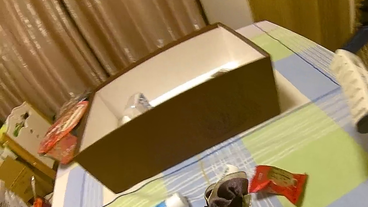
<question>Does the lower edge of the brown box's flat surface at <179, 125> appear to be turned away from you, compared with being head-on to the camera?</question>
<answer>yes</answer>
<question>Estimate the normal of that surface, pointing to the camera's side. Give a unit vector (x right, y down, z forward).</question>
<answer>[0.17, 0.50, -0.85]</answer>
